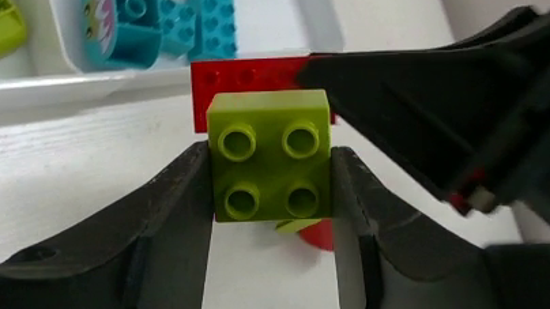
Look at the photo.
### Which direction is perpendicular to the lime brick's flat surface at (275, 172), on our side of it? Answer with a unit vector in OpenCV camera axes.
x=-0.04, y=0.22, z=-0.98

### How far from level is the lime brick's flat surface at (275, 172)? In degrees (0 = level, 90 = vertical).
53 degrees

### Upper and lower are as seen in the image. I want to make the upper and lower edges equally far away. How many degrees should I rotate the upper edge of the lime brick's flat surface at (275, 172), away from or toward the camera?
turn it away from the camera by 14 degrees

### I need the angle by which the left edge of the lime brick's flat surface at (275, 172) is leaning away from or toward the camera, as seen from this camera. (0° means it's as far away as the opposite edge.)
away from the camera by 2 degrees

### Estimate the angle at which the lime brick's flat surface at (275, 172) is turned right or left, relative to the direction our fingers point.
right by 1 degree

